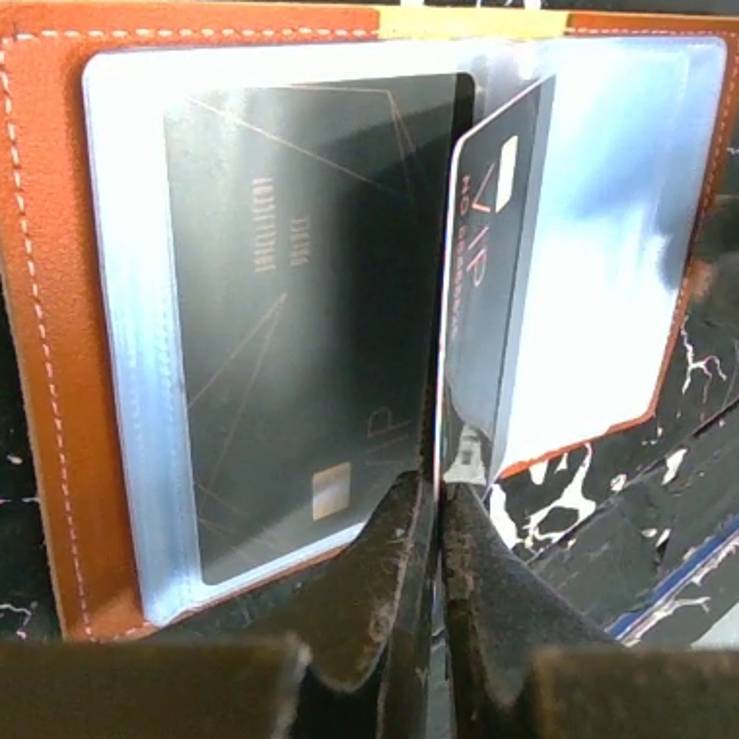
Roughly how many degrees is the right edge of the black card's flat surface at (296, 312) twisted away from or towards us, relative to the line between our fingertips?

40° away from us

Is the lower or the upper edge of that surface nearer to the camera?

the upper edge

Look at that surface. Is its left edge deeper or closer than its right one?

closer

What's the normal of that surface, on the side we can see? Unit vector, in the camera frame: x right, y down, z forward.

x=0.58, y=0.41, z=-0.71

